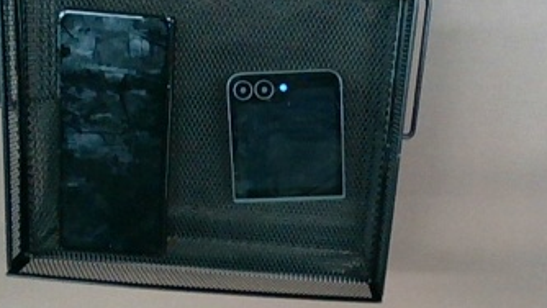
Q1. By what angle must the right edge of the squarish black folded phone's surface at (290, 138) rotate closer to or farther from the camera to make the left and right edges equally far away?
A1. turn it 1° farther from the camera

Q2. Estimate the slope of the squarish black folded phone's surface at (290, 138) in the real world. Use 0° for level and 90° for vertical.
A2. 1°

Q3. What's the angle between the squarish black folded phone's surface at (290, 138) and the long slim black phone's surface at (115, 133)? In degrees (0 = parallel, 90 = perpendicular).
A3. 3°

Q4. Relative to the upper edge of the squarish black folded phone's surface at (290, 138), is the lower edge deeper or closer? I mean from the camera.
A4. deeper

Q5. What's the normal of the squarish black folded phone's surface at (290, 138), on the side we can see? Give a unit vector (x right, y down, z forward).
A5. (-0.04, 0.21, -0.98)

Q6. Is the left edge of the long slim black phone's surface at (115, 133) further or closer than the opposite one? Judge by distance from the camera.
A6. further

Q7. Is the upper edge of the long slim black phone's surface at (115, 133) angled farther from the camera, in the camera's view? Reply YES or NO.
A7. NO

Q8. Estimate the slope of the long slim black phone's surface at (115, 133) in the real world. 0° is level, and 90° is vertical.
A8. 3°

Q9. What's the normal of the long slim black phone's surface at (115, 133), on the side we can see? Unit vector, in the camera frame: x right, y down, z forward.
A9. (-0.09, 0.19, -0.98)

